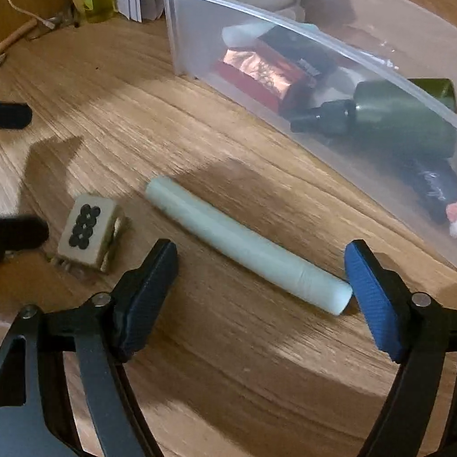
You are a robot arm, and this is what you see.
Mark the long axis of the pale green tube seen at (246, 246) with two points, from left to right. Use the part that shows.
(149, 182) and (347, 304)
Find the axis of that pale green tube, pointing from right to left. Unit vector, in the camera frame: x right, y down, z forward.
[-0.81, -0.51, 0.28]
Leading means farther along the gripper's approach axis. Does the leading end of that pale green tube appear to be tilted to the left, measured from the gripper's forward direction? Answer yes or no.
yes
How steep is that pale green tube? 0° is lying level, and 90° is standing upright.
2°
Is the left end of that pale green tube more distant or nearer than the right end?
more distant
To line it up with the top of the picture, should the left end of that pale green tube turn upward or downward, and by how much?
turn it down by 32°
